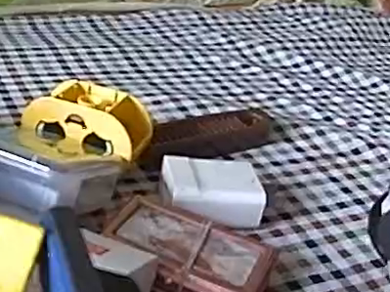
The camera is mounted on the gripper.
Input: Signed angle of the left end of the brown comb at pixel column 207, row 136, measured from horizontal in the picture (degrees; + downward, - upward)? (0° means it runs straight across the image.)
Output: 8
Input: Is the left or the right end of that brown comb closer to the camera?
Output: Left
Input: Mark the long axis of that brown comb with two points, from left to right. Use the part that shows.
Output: column 134, row 147 and column 281, row 125
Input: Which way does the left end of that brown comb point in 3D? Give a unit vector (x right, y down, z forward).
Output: x=-0.80, y=0.11, z=-0.59
